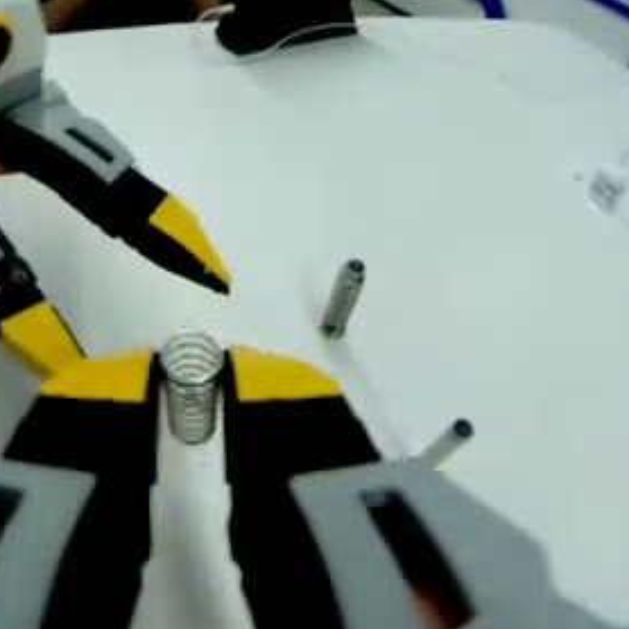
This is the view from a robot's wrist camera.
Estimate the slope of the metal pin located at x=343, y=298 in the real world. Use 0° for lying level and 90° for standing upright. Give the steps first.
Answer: Ends: lower x=328, y=336; upper x=357, y=259
Axis, upper to lower (right, down, forward): x=-0.19, y=0.60, z=0.78
Up: x=0.18, y=-0.59, z=-0.79
Result: 89 degrees.
